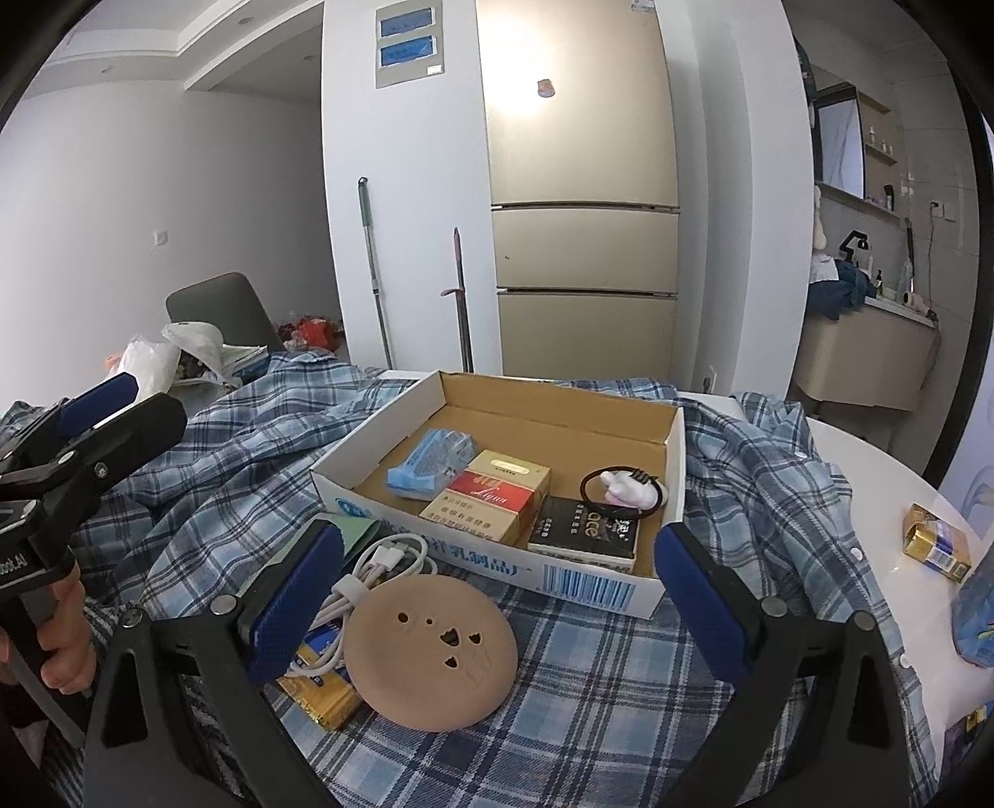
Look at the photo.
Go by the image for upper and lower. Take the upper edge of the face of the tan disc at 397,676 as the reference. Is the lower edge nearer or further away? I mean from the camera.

Nearer

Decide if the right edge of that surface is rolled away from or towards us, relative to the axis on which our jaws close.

Away

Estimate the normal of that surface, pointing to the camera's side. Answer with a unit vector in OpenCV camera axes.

(0.28, -0.78, -0.56)

